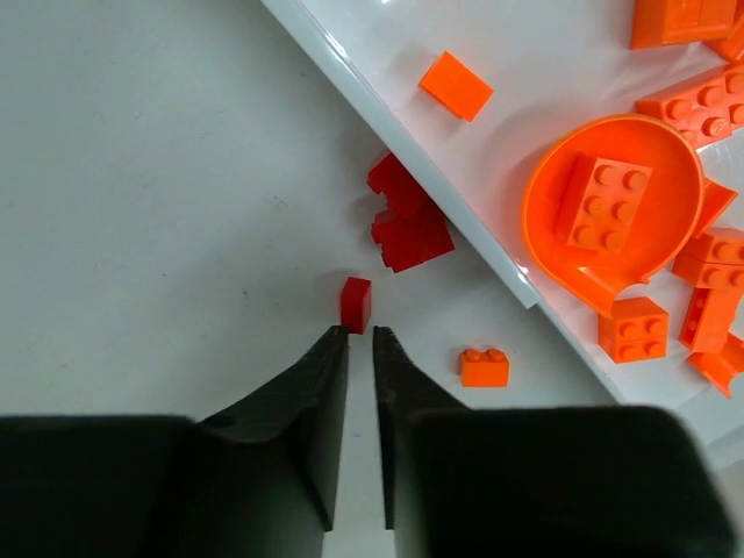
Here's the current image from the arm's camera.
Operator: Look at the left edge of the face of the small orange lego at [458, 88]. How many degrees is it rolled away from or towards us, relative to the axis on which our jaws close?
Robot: 5° away
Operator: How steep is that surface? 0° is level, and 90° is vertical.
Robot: 4°
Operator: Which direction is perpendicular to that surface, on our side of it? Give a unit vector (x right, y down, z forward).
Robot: (-0.09, 0.30, -0.95)
